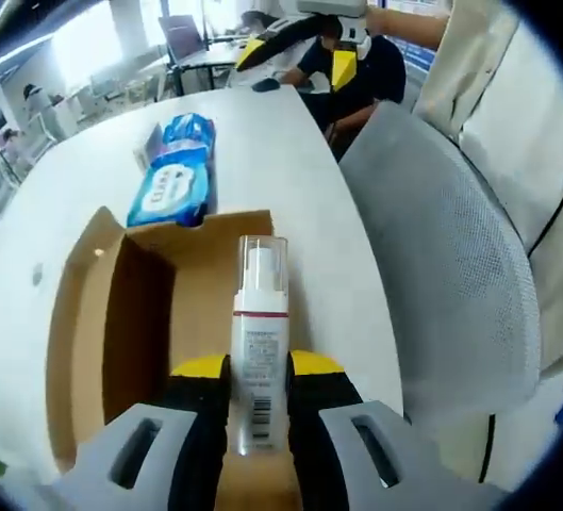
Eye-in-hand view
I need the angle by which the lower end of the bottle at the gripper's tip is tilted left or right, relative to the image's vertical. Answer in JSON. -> {"direction": "left", "degrees": 2}
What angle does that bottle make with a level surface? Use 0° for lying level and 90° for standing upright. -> 6°
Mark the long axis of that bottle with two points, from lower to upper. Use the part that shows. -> (255, 455) and (262, 235)
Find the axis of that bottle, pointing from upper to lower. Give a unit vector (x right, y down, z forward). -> (0.01, 0.91, -0.41)
